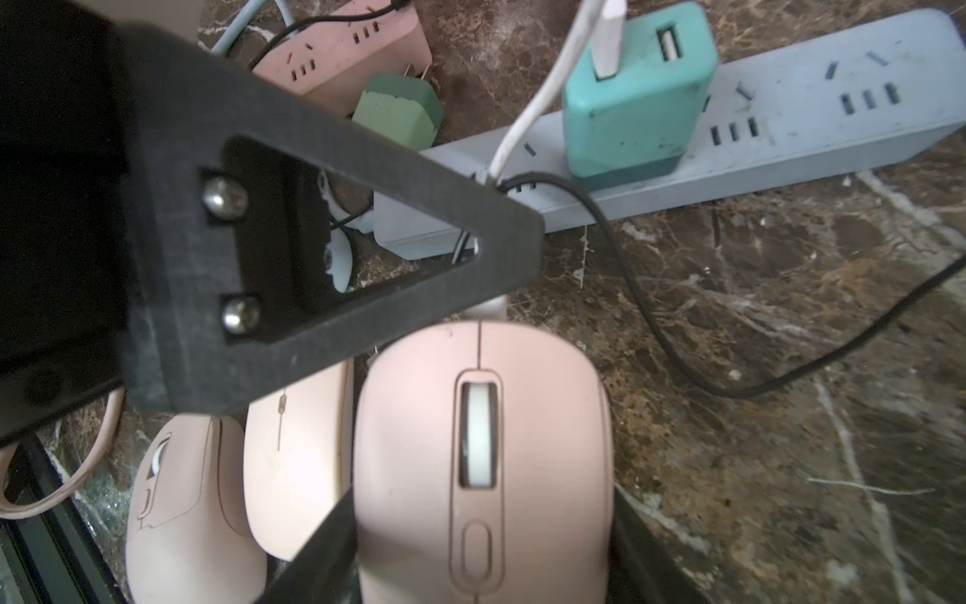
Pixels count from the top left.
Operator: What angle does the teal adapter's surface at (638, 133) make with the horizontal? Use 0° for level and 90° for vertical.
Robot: 87°.
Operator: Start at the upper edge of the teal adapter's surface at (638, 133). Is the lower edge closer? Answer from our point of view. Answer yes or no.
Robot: No.
